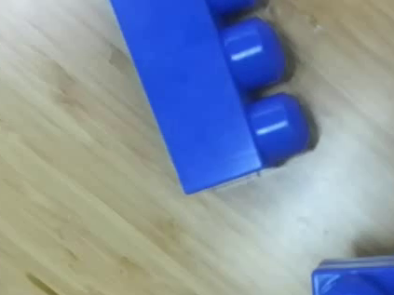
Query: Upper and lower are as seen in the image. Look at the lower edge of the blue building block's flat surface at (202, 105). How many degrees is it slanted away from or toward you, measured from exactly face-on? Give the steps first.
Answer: Normal (right, down, forward): x=-0.33, y=0.00, z=-0.94
Result: Toward me by 3 degrees.
